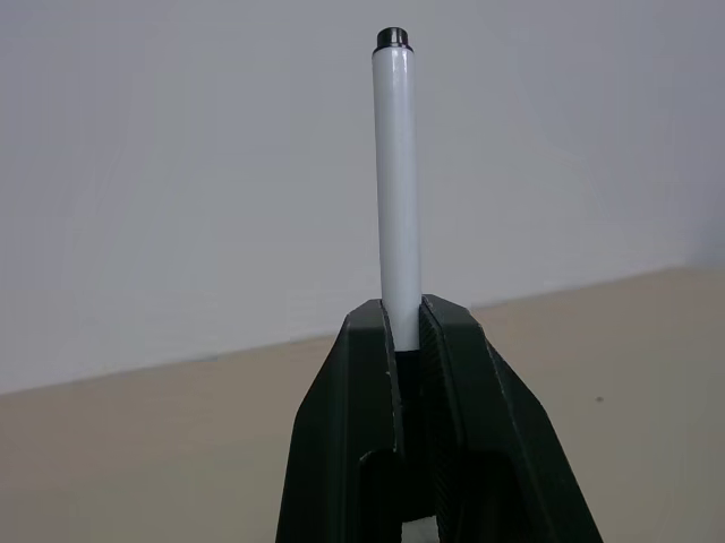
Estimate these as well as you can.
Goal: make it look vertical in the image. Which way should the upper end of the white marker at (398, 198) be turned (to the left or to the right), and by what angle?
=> Turn it right by 2 degrees.
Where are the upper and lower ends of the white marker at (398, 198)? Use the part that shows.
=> (393, 28) and (402, 351)
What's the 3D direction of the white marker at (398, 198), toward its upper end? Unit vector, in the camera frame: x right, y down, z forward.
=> [-0.03, -1.00, 0.00]
